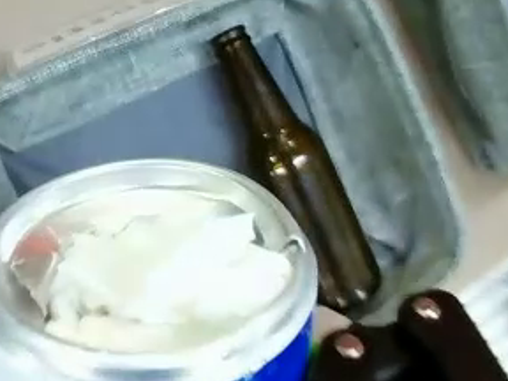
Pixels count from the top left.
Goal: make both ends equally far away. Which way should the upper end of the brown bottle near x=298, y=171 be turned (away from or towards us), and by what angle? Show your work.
Ends: upper x=220, y=34; lower x=372, y=311
Axis, lower to upper (right, down, forward): (-0.49, -0.87, -0.07)
Result: Turn it away from us by 5 degrees

